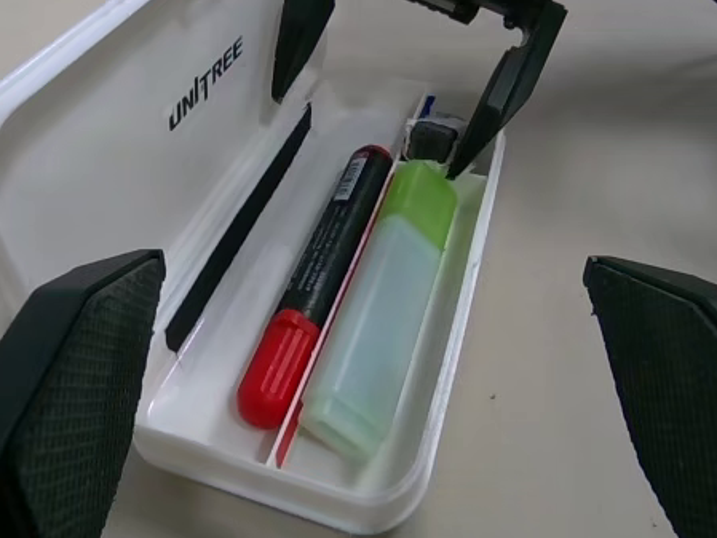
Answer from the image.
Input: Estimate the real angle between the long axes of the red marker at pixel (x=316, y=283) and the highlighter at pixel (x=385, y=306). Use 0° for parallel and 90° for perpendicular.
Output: 2°.
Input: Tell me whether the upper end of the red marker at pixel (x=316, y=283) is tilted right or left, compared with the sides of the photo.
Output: Right.
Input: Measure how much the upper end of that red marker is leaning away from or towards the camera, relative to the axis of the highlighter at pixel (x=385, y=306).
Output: 1° away from the camera.
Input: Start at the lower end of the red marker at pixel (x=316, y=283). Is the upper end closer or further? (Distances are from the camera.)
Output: Further.
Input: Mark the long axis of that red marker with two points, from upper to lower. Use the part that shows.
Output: (x=379, y=146) and (x=250, y=424)
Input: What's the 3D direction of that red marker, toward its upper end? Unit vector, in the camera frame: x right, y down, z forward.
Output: [0.30, -0.73, 0.62]
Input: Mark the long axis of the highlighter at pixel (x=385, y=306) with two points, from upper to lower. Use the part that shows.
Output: (x=434, y=161) and (x=335, y=456)
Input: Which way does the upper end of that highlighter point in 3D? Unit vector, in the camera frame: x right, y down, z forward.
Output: [0.29, -0.75, 0.59]
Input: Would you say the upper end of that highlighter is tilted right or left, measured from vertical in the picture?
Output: Right.
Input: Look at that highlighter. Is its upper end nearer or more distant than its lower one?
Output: More distant.
